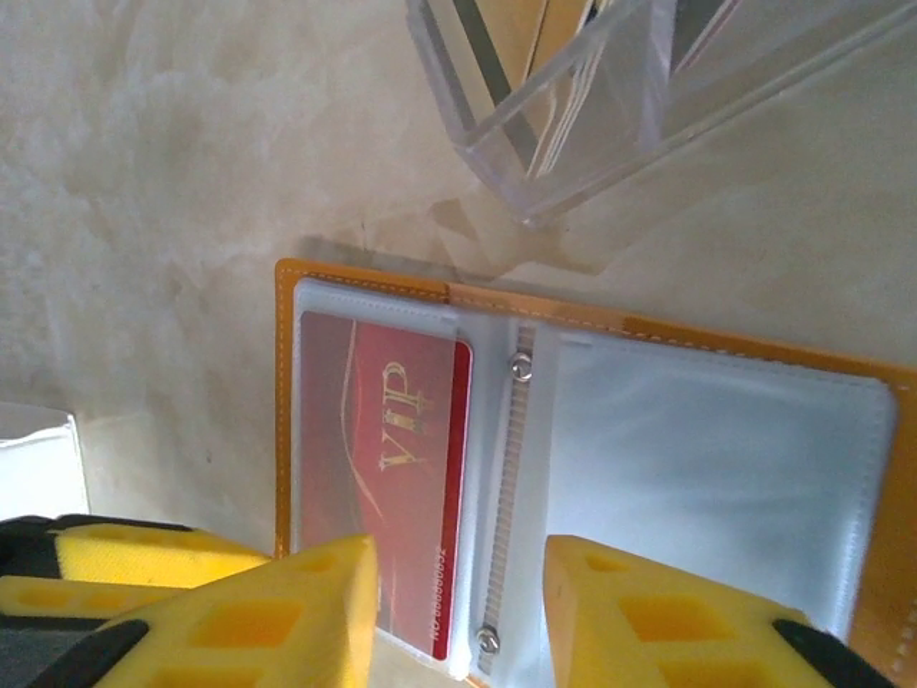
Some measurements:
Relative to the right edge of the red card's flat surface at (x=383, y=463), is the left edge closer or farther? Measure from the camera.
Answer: farther
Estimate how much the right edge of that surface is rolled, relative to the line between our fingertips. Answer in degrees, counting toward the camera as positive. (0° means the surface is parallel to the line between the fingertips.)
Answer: 35
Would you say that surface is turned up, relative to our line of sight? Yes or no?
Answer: no
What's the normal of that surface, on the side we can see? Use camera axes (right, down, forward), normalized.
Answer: (-0.57, 0.12, -0.81)
